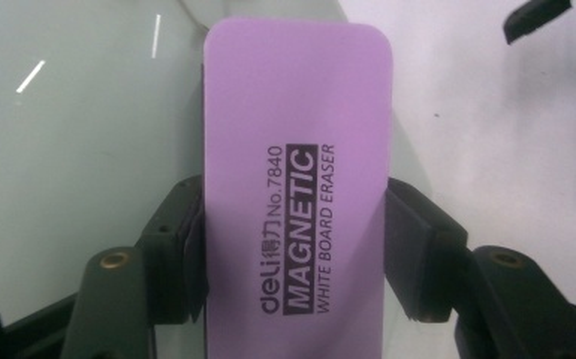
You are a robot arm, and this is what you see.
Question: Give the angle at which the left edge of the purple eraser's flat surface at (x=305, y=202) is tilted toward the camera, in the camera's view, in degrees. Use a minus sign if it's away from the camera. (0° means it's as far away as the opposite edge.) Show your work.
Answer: Normal (right, down, forward): [0.17, 0.04, -0.99]
Result: 13

